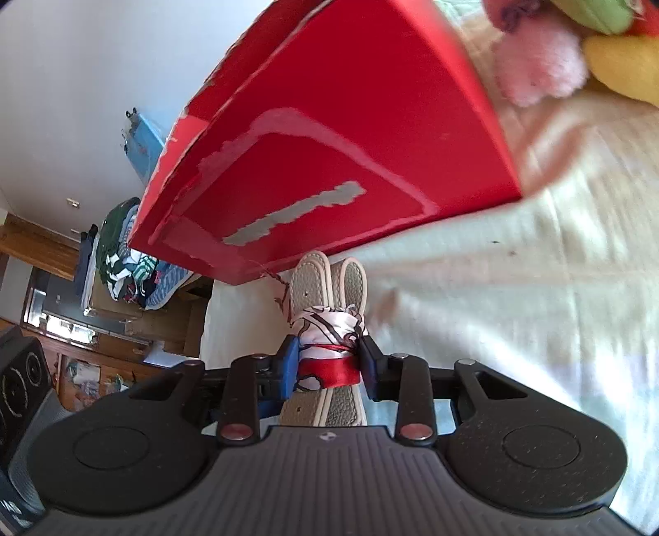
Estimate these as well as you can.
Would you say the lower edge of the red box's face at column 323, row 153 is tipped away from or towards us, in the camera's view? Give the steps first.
Normal (right, down, forward): (-0.08, 0.93, -0.36)
Result: Away.
